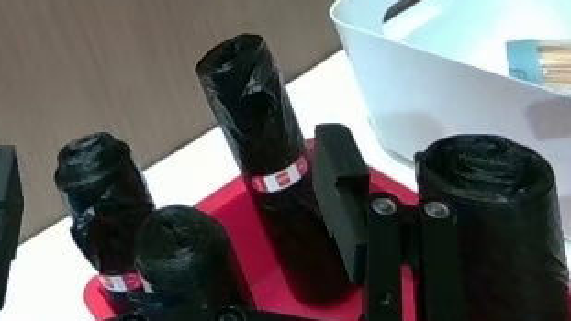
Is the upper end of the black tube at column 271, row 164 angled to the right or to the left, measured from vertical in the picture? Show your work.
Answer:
Ends: upper column 225, row 40; lower column 324, row 304
Result: To the left
